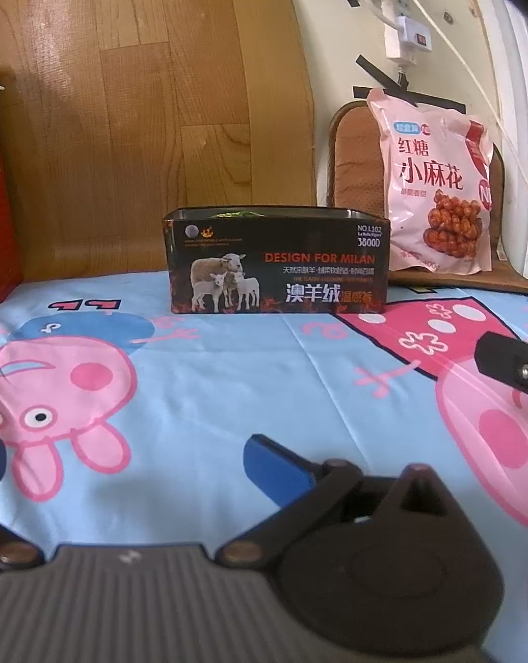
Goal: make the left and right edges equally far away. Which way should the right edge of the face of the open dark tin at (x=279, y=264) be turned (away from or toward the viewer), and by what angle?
Turn it toward the viewer by 8°.
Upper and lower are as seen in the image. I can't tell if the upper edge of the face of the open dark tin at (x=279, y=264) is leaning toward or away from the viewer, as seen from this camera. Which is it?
Toward.
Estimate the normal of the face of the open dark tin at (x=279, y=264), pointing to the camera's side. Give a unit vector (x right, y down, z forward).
[0.09, 0.38, -0.92]
